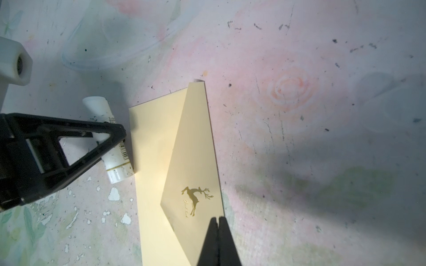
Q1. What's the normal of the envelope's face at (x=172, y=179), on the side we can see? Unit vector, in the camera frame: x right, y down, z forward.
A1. (-0.36, -0.11, -0.93)

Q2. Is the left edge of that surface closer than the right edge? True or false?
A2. False.

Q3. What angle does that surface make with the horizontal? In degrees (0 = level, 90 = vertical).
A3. 1°.

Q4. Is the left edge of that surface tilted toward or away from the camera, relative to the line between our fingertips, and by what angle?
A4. Away by 20°.

